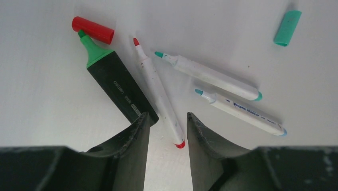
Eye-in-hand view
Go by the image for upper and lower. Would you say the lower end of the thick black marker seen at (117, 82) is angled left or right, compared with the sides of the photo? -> Right.
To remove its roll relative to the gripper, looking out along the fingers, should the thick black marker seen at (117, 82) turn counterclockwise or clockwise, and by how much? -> Turn it 34° clockwise.
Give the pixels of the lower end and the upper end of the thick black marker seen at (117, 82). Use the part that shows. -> (148, 127) and (81, 29)
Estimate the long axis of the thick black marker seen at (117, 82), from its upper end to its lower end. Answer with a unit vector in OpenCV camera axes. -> (0.50, 0.82, 0.27)
